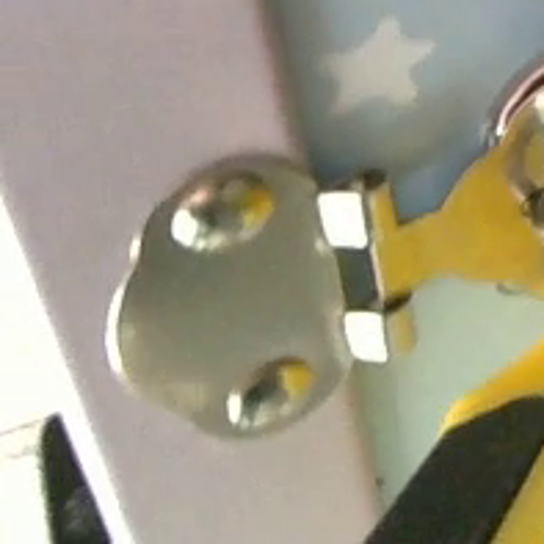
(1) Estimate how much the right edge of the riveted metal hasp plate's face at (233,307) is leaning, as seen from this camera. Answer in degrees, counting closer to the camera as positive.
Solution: -14
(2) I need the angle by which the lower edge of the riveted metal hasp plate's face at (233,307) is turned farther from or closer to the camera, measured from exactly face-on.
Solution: farther from the camera by 37°
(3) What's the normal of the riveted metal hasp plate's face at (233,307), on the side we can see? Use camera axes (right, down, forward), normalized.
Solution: (0.21, 0.57, -0.79)
